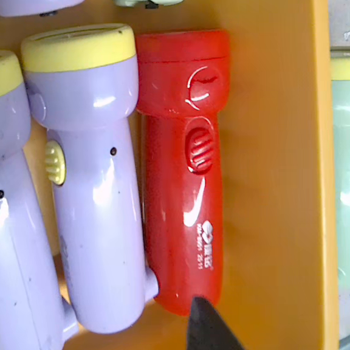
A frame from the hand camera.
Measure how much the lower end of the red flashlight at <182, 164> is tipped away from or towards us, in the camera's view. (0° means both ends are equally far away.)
23 deg away
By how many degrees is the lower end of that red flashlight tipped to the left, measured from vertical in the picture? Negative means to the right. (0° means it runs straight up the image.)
-1
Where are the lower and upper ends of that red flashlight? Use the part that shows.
<186, 316> and <179, 31>
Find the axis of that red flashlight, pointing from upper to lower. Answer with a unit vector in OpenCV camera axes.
(0.01, 0.92, 0.39)
